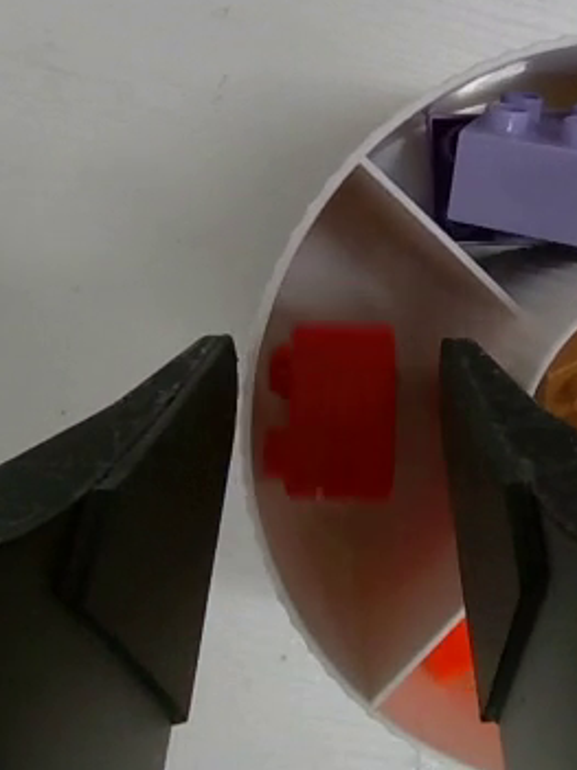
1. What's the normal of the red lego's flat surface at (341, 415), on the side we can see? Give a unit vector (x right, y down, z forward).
x=-0.03, y=0.13, z=-0.99
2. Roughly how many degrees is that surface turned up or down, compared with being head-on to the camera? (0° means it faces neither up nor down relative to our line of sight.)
9° down
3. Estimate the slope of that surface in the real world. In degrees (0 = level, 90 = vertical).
4°
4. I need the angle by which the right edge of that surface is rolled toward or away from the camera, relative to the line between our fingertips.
4° away from the camera
